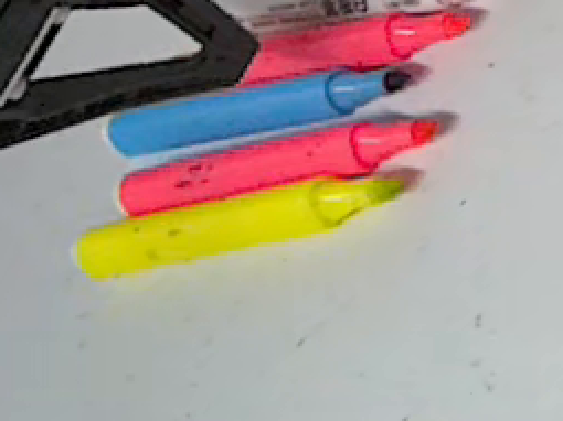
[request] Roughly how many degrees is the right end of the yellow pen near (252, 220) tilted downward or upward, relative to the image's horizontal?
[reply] 13° upward
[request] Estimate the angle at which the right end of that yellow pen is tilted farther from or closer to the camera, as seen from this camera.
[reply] 42° closer to the camera
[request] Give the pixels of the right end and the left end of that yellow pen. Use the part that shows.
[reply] (414, 184) and (74, 260)
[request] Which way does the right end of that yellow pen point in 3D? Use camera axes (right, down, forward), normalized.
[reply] (0.75, -0.12, -0.65)
